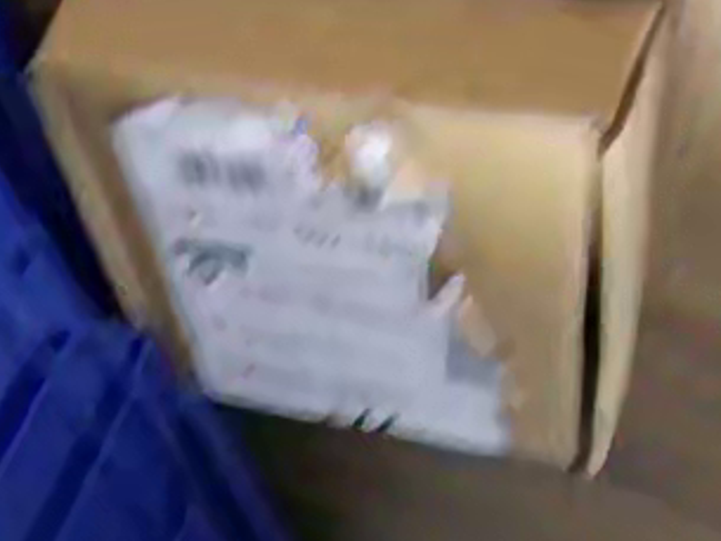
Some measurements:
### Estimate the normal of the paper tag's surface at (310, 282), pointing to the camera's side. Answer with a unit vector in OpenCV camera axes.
(-0.32, 0.73, -0.60)

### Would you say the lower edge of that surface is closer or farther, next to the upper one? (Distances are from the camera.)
Farther

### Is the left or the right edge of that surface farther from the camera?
The left edge

